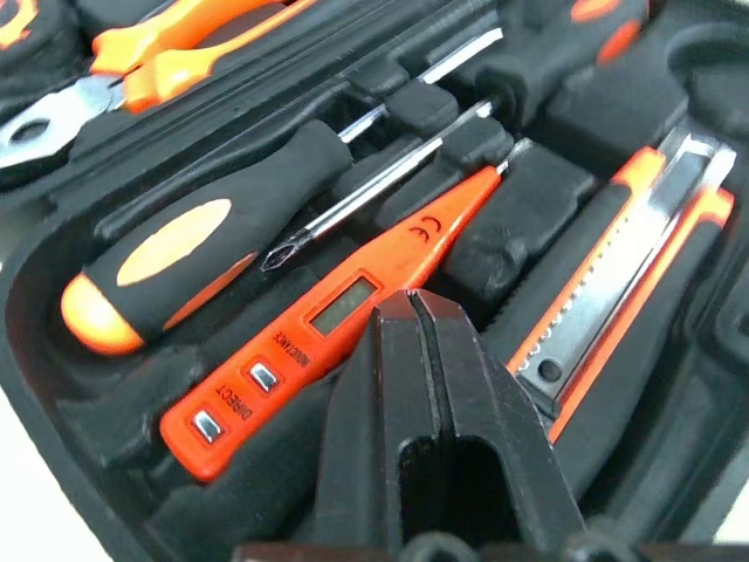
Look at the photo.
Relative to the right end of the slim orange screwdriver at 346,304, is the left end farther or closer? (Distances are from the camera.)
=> closer
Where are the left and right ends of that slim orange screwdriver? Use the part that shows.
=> 173,454 and 508,164
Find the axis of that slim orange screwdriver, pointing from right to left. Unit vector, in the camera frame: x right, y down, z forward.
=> x=-0.70, y=0.61, z=-0.38
